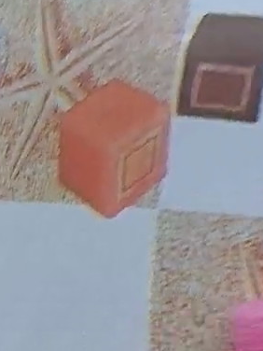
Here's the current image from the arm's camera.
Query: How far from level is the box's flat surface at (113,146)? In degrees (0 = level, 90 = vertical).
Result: 0 deg
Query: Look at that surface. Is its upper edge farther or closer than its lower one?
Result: farther
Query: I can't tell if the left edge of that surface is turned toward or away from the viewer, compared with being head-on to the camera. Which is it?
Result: away
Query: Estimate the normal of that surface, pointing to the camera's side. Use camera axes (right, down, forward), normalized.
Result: x=-0.43, y=-0.13, z=-0.89
